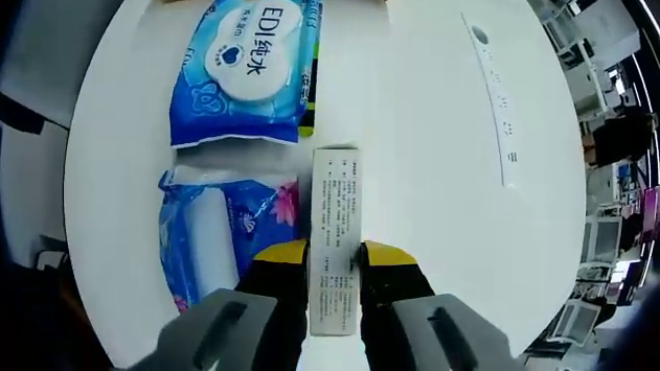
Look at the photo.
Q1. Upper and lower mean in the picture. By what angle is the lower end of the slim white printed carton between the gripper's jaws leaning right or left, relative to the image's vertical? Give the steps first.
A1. Ends: lower (330, 336); upper (339, 145)
Result: 3 degrees left.

